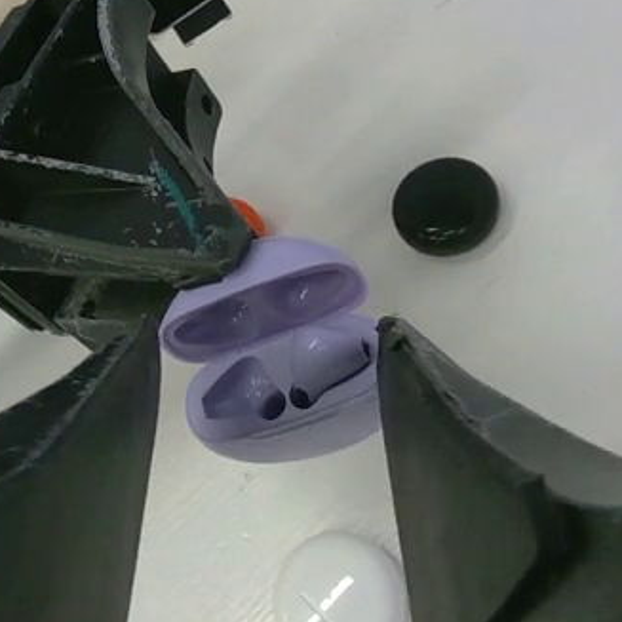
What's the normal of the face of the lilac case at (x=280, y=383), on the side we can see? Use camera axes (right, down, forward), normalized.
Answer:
x=-0.14, y=-0.06, z=-0.99
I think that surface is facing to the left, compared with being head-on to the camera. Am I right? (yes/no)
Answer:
yes
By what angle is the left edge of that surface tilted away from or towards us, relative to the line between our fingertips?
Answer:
11 degrees away
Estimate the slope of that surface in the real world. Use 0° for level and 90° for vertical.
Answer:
25 degrees
